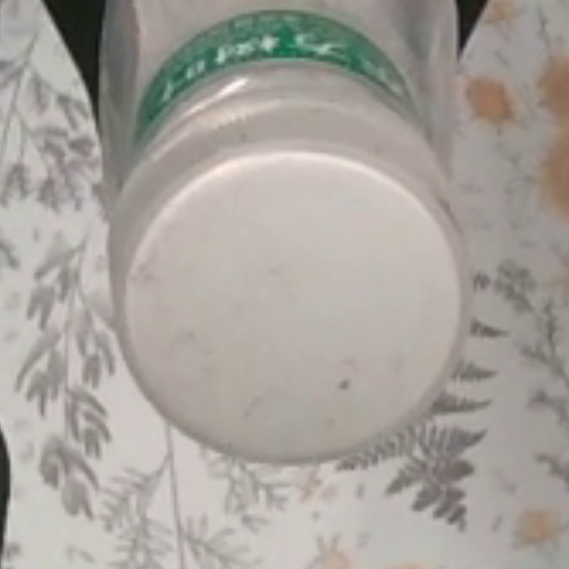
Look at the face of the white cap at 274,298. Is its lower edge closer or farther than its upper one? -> Farther
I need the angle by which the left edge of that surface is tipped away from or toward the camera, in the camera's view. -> 3 deg toward
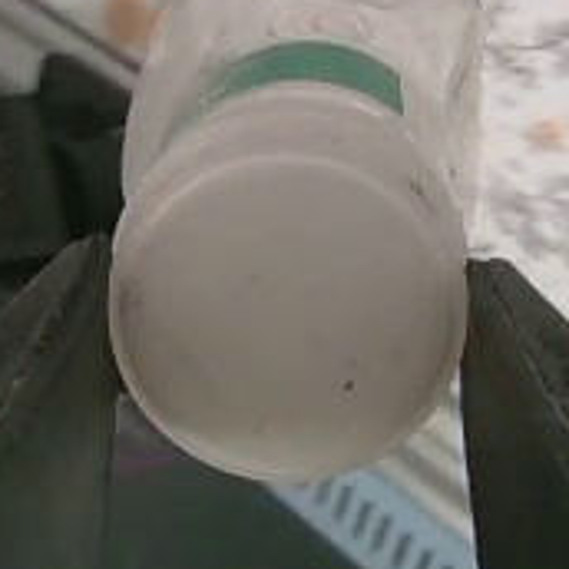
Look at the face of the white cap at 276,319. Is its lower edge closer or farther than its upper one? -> Farther
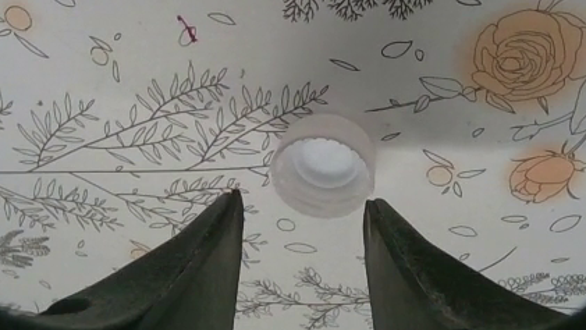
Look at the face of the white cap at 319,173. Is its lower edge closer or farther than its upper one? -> Farther
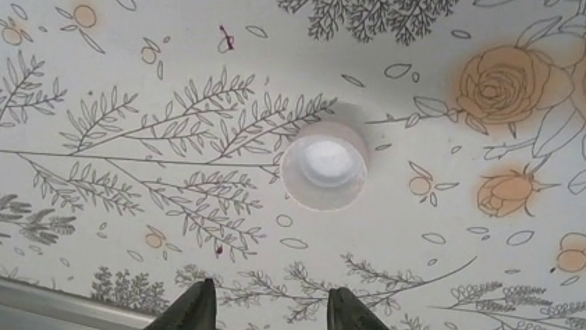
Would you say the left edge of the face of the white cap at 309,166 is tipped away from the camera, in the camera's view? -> Yes
